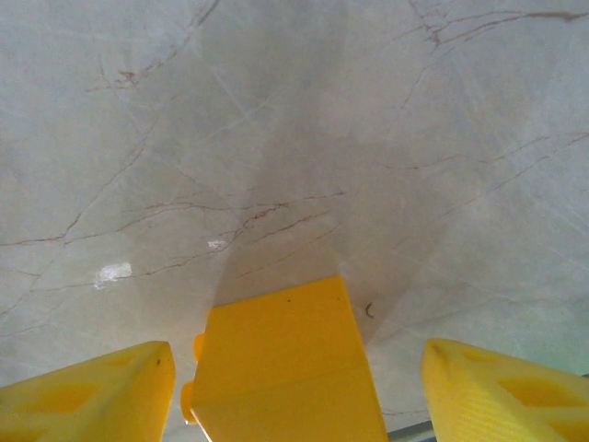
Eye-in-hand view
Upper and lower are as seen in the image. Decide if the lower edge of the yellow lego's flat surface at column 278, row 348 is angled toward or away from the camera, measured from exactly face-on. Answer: Toward the camera
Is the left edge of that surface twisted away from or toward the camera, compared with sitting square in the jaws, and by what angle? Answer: Away from the camera by 14°
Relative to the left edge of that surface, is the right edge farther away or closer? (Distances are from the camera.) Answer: Closer
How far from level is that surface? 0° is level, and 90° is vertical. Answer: 85°
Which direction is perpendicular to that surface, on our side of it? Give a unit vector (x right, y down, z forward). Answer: x=-0.25, y=-0.82, z=-0.52
